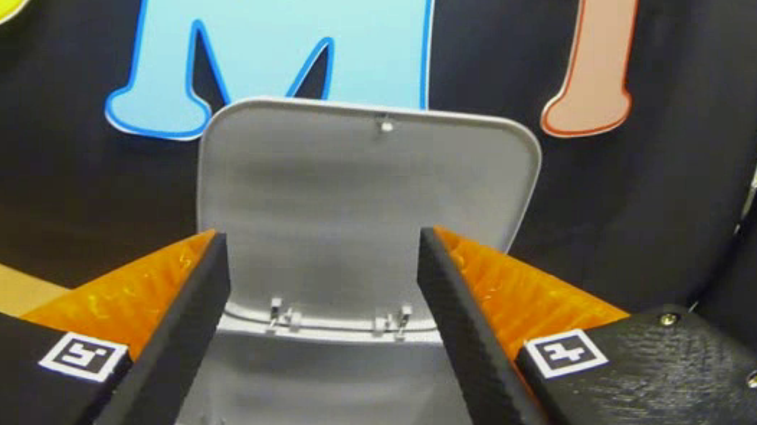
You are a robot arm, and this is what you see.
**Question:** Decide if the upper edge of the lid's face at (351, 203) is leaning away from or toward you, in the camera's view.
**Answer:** Toward me.

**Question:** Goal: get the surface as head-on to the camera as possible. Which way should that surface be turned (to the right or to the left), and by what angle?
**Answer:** Turn it 3 deg to the left.

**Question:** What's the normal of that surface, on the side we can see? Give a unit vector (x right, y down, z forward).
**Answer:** x=0.10, y=0.59, z=-0.80

